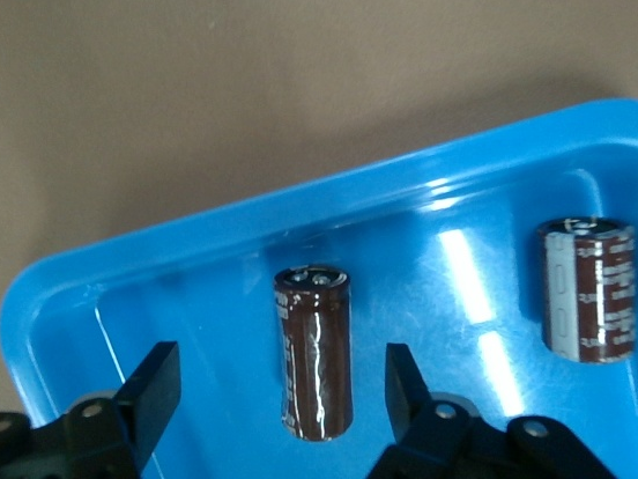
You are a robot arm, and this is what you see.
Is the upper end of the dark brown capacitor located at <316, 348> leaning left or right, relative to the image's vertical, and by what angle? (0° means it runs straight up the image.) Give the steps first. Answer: Ends: upper <309, 265>; lower <323, 440>
Result: Left by 5 degrees
